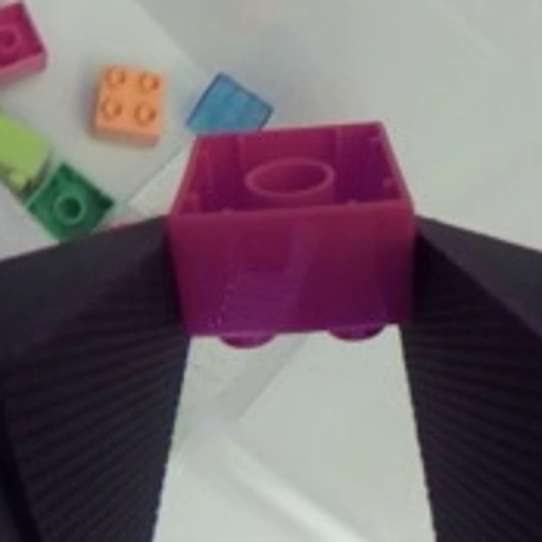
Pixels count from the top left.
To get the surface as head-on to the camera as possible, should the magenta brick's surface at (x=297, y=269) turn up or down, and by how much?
turn it 33 deg up
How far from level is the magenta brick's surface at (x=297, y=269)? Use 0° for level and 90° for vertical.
48 deg
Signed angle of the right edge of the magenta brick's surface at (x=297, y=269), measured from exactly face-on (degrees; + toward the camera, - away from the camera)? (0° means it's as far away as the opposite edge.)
1
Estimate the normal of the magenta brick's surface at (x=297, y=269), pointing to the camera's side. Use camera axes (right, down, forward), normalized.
(-0.05, 0.55, -0.83)
